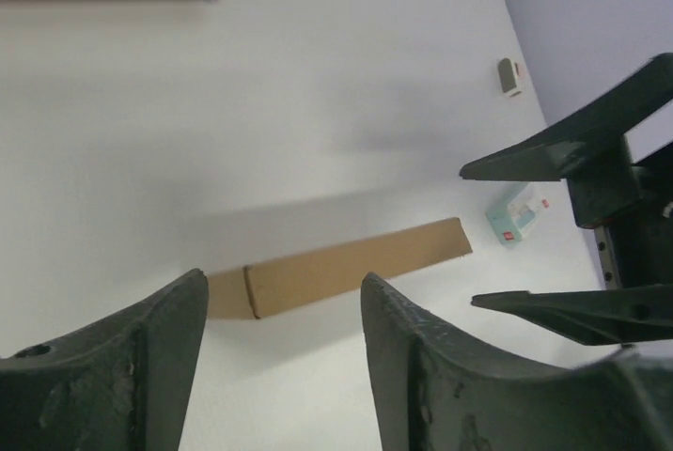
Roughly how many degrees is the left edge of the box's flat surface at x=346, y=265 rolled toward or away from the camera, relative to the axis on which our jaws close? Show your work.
Normal (right, down, forward): [0.56, -0.24, -0.79]
Line between the fingertips: [1.00, 0.01, 0.09]
Result: Toward by 29 degrees.
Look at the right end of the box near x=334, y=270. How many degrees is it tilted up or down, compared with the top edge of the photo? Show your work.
Ends: right x=464, y=230; left x=207, y=309
Result: Up by 17 degrees.
